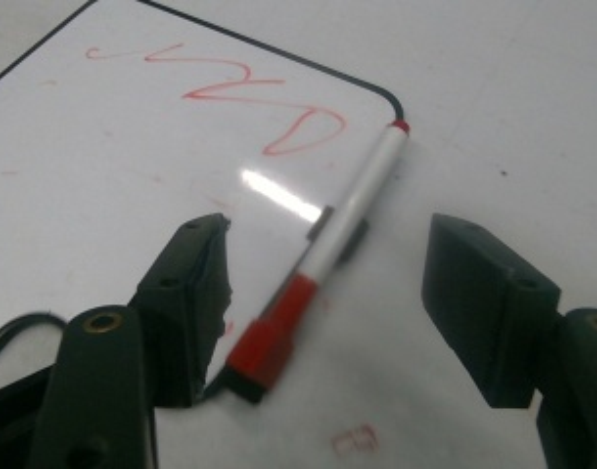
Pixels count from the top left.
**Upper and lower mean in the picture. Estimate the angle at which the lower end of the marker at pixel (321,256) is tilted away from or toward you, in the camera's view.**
toward me by 25°

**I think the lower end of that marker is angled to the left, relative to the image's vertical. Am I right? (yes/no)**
yes

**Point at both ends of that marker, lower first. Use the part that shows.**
(235,392) and (406,122)

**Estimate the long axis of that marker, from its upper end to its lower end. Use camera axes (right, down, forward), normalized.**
x=-0.52, y=0.77, z=-0.38

